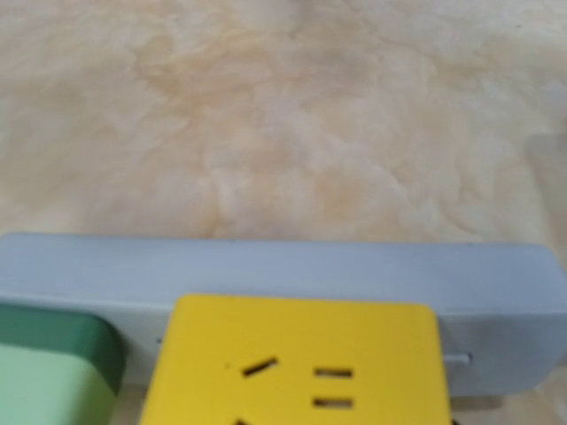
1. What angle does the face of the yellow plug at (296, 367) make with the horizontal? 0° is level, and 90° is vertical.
19°
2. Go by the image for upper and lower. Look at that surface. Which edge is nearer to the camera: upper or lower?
the lower edge
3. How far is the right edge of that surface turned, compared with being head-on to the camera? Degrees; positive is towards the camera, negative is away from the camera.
-1
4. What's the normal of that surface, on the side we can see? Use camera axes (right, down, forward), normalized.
[-0.01, -0.76, -0.65]
